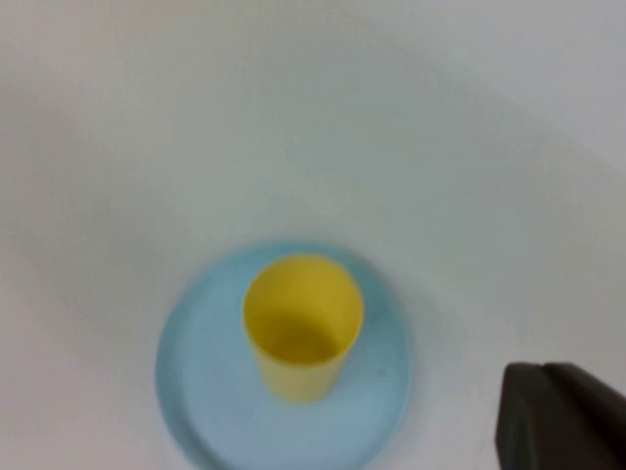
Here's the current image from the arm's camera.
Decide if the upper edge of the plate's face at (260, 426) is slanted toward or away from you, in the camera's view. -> away
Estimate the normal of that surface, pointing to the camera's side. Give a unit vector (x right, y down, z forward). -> [0.04, -0.46, -0.89]
